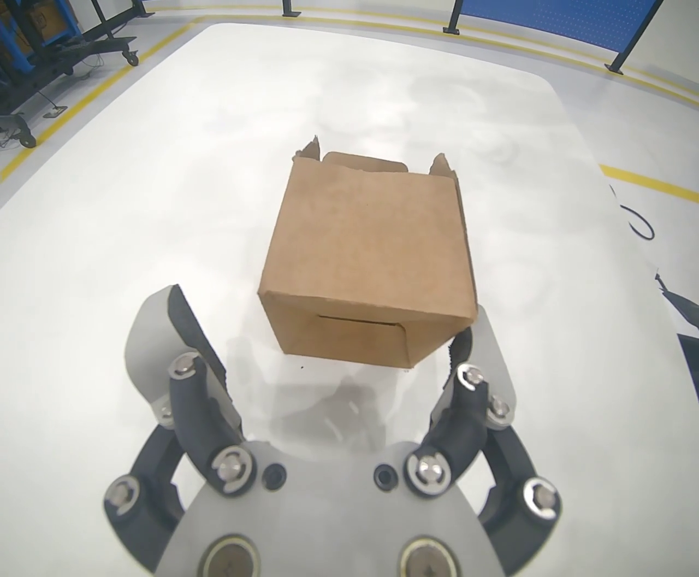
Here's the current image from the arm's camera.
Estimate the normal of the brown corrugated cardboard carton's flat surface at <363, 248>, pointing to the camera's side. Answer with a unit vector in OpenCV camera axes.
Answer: x=0.07, y=-0.50, z=-0.86
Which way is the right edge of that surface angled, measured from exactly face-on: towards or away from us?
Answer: away
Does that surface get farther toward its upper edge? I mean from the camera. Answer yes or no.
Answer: yes
